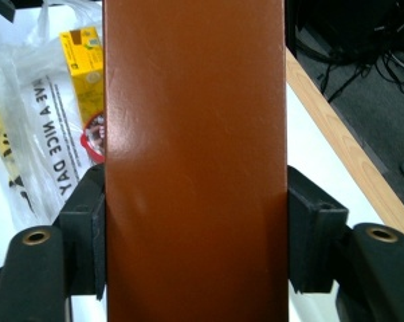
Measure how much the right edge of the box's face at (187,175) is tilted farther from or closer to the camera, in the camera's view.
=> Farther from the camera by 5°
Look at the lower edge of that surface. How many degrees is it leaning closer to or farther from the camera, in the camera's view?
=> Farther from the camera by 4°
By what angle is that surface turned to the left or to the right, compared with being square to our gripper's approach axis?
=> 0°
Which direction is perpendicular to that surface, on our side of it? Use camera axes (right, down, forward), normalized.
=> (0.14, 0.03, -0.99)
